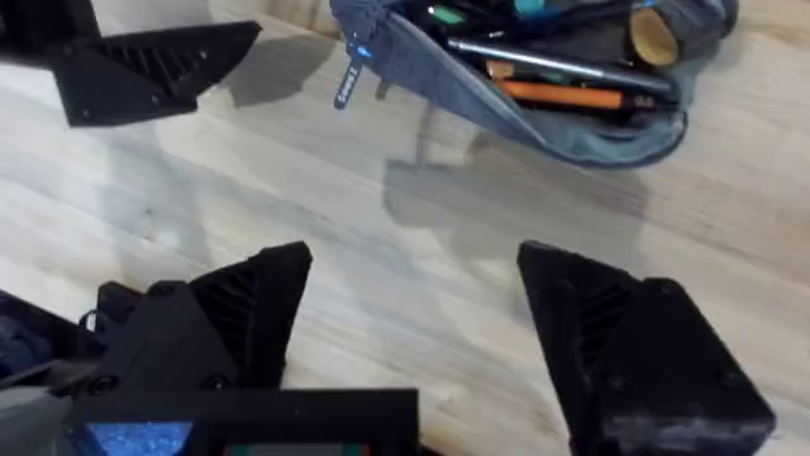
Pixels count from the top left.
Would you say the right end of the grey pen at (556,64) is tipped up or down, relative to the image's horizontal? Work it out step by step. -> Ends: right (675,88); left (448,41)
Result: down
